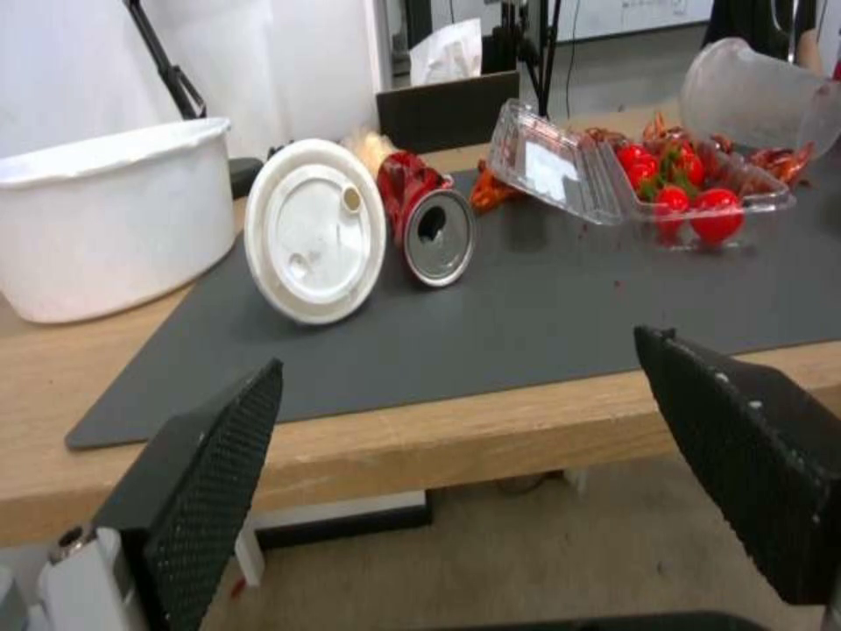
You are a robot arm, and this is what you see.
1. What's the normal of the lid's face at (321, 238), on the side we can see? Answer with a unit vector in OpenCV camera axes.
[0.27, 0.12, -0.96]
